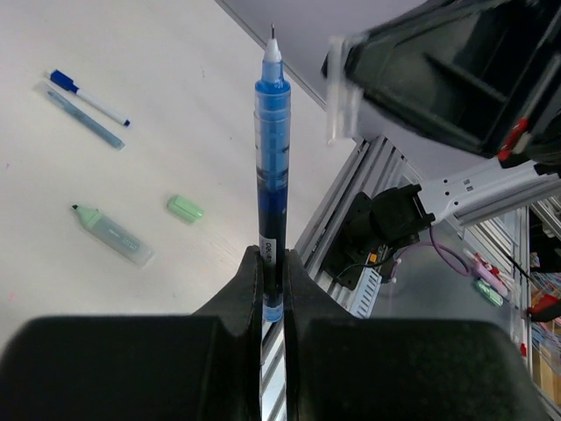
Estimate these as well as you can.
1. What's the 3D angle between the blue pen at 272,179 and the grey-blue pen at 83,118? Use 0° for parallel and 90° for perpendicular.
55 deg
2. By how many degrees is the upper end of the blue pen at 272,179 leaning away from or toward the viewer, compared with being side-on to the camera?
44 deg toward
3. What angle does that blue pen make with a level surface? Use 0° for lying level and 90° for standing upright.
53 deg
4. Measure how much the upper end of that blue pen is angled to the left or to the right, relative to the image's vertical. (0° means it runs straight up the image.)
0 deg
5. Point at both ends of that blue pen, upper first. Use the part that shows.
272,25 and 272,321
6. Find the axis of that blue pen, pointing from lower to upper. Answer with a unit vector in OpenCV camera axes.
x=0.02, y=-0.75, z=-0.66
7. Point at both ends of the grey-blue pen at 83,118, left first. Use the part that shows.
37,84 and 123,147
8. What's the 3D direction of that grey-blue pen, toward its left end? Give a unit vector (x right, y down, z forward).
x=-0.77, y=-0.60, z=-0.20
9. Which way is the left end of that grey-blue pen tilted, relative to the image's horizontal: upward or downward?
up
